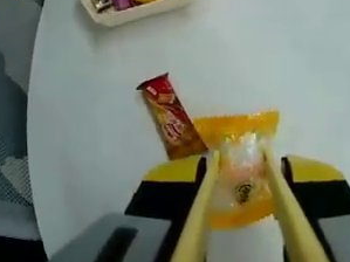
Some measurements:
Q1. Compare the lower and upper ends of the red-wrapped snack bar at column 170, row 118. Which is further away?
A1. the upper end

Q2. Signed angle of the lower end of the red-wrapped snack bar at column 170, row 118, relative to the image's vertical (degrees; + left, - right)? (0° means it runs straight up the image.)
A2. -26

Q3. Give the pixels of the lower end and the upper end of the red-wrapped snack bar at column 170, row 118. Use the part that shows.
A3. column 191, row 158 and column 152, row 78

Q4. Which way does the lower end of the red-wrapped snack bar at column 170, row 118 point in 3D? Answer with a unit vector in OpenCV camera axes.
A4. x=0.40, y=0.84, z=-0.36

